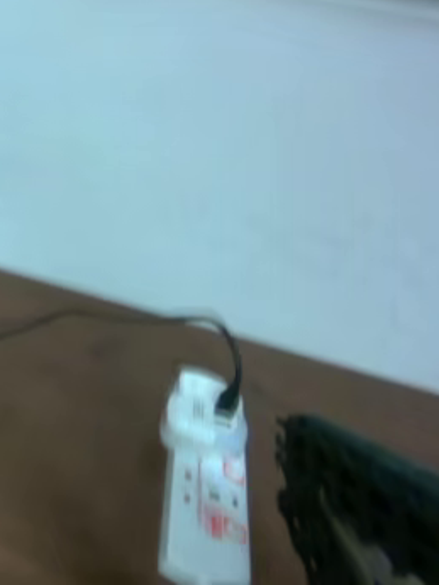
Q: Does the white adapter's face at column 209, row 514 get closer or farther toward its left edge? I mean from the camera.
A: closer
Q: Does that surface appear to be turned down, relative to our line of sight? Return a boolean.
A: false
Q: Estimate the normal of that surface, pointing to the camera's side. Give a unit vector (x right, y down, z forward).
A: (0.28, -0.77, -0.57)
